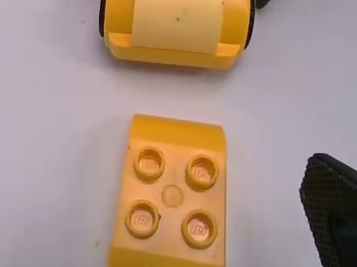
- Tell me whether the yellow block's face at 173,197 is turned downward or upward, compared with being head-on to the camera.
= Upward.
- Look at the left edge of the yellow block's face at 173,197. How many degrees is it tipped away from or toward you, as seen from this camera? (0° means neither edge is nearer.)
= Toward me by 7°.
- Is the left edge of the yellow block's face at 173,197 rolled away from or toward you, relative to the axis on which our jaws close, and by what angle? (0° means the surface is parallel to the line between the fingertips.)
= Toward me by 1°.
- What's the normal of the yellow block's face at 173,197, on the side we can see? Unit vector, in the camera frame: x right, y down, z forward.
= (0.13, -0.39, -0.91)
